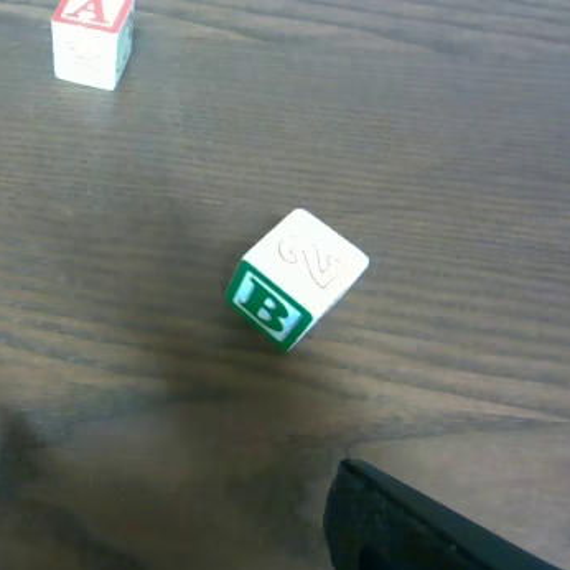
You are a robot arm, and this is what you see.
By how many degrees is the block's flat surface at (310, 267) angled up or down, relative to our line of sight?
29 degrees up
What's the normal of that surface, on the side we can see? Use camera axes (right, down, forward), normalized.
[0.30, -0.44, -0.85]
